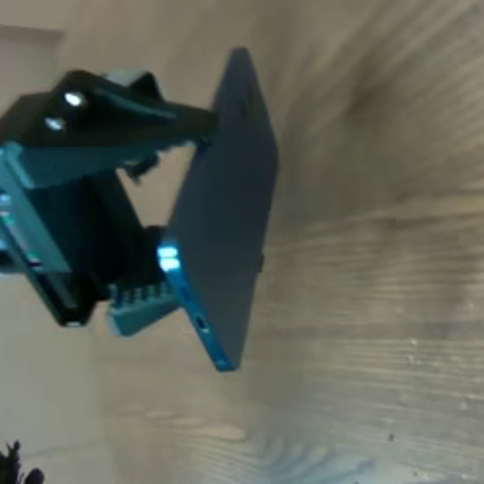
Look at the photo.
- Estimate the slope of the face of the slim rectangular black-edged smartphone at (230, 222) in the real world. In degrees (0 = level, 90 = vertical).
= 48°
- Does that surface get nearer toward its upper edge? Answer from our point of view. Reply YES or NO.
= NO
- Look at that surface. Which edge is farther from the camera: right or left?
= Right
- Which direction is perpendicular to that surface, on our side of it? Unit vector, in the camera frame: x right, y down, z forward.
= (0.94, -0.11, -0.33)
